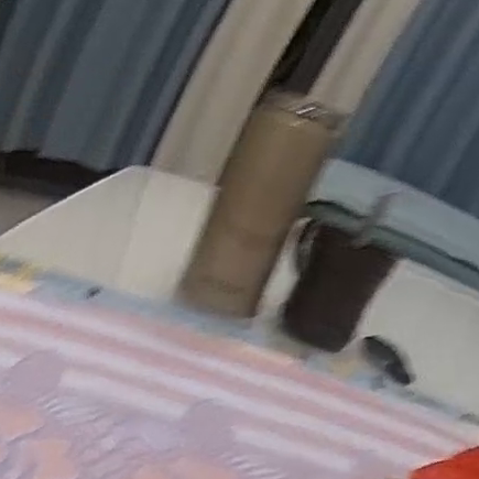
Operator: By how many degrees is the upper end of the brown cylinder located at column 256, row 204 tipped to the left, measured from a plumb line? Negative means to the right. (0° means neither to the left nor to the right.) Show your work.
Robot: Ends: upper column 302, row 97; lower column 216, row 314
Axis, lower to upper (right, down, forward): (0.31, -0.93, -0.22)
Up: (0.35, -0.92, -0.20)
Result: 2
